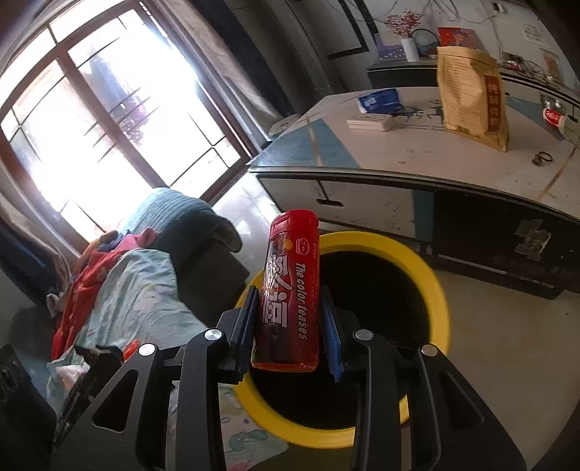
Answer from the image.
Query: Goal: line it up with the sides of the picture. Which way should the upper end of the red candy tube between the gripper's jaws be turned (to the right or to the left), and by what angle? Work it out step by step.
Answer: Ends: upper (x=296, y=209); lower (x=285, y=373)
Result: turn it 4 degrees left
